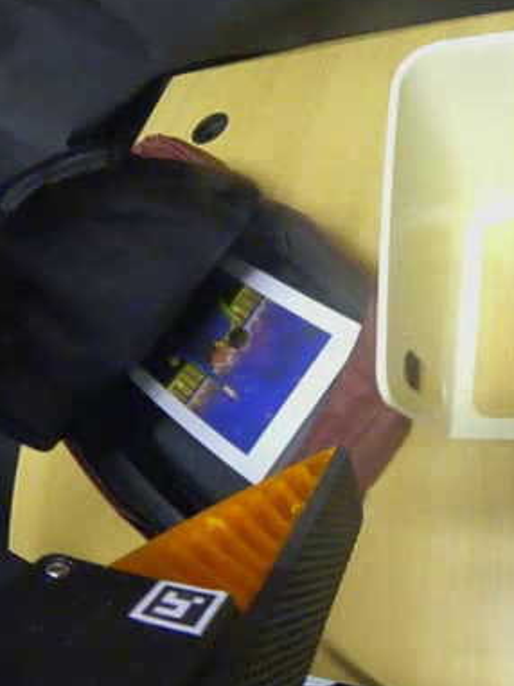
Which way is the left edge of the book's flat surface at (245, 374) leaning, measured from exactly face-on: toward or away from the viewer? away
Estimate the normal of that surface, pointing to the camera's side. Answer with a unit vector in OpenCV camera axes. x=-0.49, y=-0.33, z=-0.80
